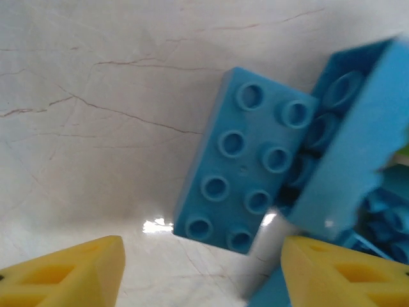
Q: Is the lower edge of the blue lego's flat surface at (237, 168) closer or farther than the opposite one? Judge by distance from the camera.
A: farther
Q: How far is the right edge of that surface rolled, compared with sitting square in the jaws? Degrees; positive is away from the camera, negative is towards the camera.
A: 2
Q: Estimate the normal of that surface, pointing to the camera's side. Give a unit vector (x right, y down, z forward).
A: (0.05, 0.21, -0.98)
